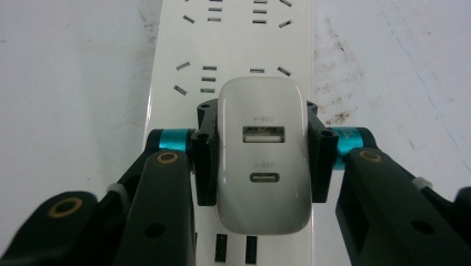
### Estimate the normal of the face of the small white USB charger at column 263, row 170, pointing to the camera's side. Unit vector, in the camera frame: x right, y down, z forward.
[-0.07, -0.15, -0.99]

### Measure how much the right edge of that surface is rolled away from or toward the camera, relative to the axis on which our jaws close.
4° toward.

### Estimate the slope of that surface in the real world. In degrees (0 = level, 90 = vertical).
4°.

